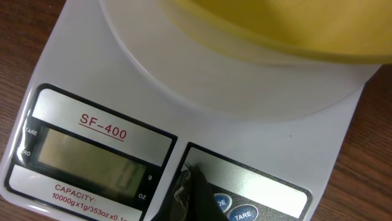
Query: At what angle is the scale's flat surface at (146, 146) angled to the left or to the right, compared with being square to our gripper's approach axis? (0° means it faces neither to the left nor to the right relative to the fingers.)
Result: to the right by 2 degrees
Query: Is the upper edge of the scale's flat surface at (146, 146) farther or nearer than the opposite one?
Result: nearer
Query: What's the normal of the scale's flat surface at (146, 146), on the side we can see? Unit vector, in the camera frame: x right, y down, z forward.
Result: x=0.02, y=0.07, z=-1.00
